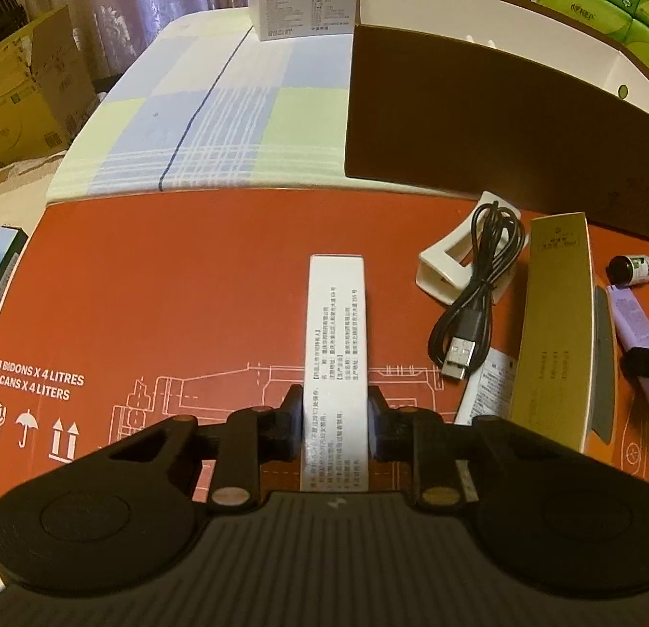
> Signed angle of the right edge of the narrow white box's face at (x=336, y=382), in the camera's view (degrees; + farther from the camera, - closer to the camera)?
1
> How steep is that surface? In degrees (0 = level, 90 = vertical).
3 degrees
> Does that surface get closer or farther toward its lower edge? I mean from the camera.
closer
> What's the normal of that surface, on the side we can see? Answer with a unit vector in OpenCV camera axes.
(-0.01, -0.45, -0.89)
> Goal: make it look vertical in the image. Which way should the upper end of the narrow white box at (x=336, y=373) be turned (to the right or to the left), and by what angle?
0 degrees
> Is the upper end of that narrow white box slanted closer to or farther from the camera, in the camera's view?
farther
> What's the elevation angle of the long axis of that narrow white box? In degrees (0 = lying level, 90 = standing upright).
3 degrees
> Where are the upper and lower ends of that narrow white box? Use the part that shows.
(x=335, y=254) and (x=336, y=492)
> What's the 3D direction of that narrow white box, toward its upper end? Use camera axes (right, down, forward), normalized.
(0.01, -0.89, 0.45)
